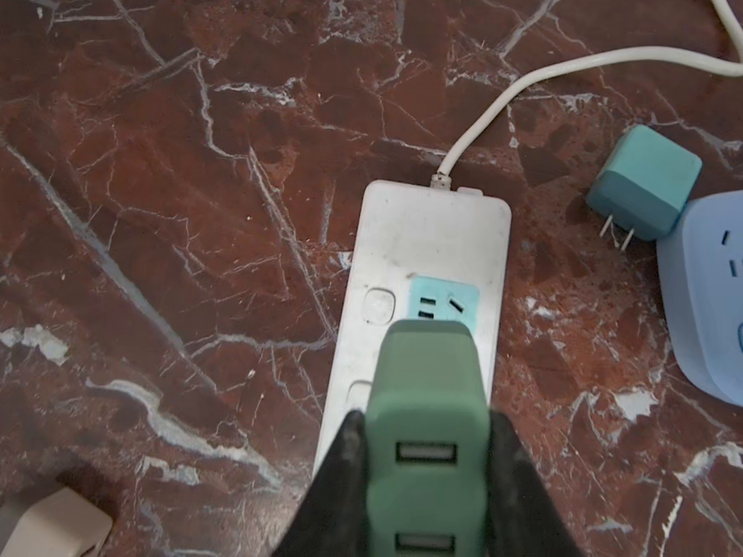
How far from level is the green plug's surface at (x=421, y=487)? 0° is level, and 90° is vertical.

13°

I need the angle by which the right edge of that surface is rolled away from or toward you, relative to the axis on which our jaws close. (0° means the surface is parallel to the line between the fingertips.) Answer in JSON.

{"direction": "toward", "degrees": 1}

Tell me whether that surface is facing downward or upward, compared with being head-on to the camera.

Down

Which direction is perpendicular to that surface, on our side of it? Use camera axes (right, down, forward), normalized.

[-0.13, 0.19, -0.97]

